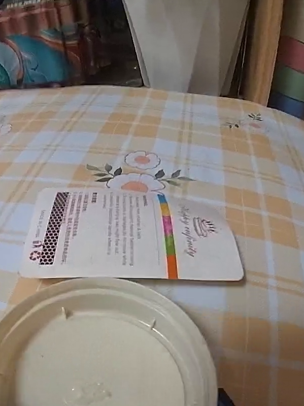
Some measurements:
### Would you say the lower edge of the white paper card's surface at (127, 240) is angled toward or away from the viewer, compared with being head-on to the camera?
toward

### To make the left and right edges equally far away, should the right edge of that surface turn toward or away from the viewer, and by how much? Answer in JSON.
{"turn": "toward", "degrees": 1}

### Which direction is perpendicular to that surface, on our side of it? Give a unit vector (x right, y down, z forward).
(0.08, -0.76, -0.64)

